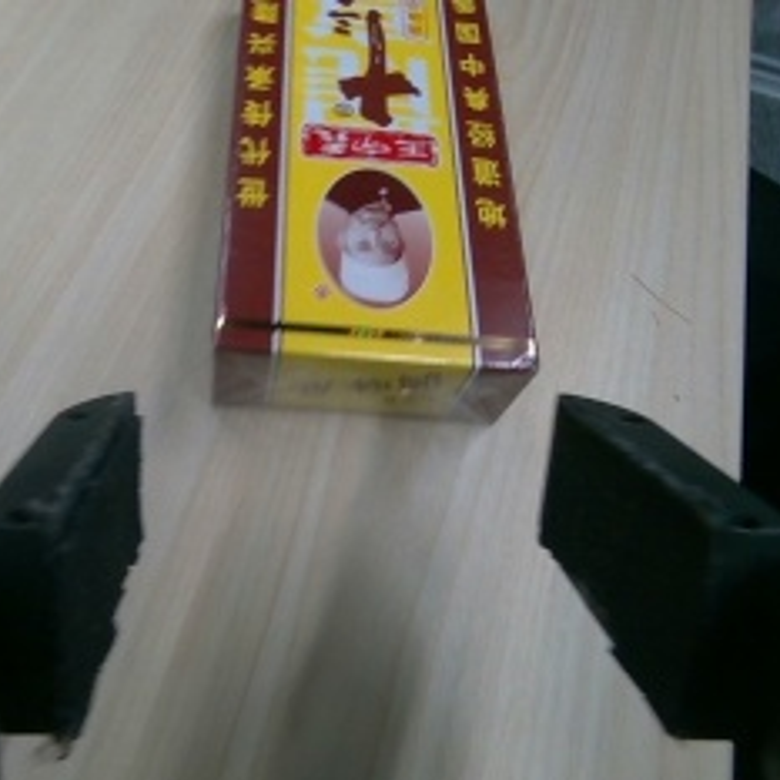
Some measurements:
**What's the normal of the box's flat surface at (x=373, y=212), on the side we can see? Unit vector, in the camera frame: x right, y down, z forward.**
[0.22, -0.44, -0.87]

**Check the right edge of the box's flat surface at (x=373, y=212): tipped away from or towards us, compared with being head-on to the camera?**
away

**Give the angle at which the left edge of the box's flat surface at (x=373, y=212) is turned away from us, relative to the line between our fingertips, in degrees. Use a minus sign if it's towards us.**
-5

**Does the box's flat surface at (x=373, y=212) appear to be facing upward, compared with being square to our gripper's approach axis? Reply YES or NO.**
YES

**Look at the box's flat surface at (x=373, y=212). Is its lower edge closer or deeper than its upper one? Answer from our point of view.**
closer

